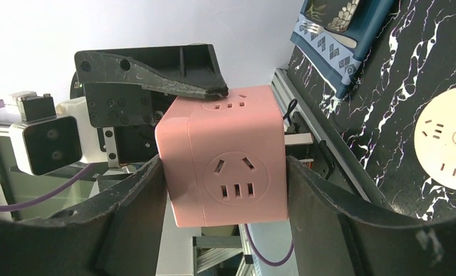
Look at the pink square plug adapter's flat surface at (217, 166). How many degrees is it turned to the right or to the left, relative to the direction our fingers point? 2° to the left.
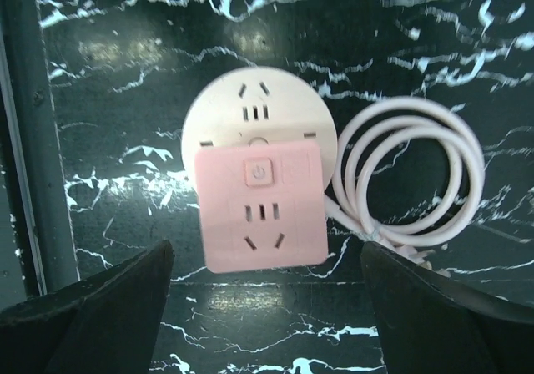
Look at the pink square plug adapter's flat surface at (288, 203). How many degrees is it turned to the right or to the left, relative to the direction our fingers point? 0°.
